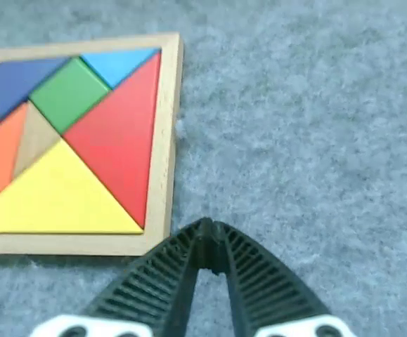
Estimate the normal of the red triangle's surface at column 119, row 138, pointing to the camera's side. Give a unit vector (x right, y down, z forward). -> x=-0.21, y=-0.28, z=-0.94
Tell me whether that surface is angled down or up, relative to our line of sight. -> Up.
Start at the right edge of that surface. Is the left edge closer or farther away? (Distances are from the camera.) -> Farther away.
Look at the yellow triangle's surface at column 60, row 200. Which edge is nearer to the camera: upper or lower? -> Lower.
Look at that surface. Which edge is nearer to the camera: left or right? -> Right.
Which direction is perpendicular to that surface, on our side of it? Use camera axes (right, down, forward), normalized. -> x=-0.23, y=-0.27, z=-0.93
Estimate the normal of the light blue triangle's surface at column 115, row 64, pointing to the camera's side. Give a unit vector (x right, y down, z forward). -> x=-0.23, y=-0.32, z=-0.92
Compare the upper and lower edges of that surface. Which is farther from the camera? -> Upper.
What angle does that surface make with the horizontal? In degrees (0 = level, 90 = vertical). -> 2 degrees.
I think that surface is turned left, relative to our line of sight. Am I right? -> Yes.
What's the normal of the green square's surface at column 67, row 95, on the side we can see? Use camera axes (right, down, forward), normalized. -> x=-0.23, y=-0.30, z=-0.93
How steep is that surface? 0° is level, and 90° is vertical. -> 1 degree.
